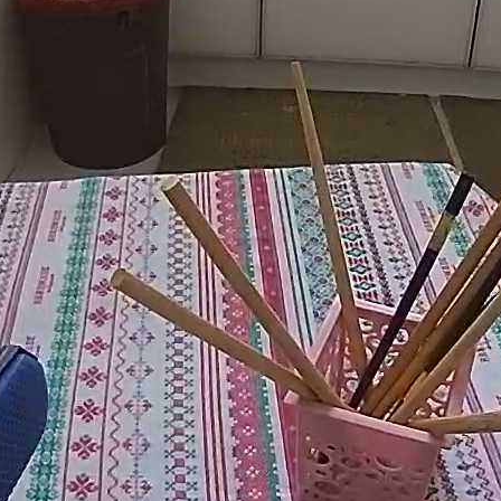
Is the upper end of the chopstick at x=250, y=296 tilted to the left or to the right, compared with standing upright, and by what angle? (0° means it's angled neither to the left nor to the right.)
30° to the left
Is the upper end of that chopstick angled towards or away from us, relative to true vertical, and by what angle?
3° away from us
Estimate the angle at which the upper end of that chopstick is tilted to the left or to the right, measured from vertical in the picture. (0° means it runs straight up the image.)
37° to the left
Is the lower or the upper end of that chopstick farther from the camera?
The lower end
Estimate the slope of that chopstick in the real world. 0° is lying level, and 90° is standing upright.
60°
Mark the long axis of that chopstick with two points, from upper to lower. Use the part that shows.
x=165, y=181 and x=338, y=408
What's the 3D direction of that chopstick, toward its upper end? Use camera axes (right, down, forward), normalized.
[-0.50, -0.70, -0.51]
